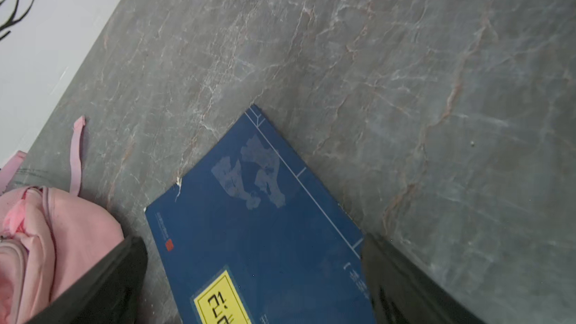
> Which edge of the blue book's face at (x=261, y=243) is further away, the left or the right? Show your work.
Normal (right, down, forward): x=-0.32, y=-0.18, z=-0.93
Result: Left.
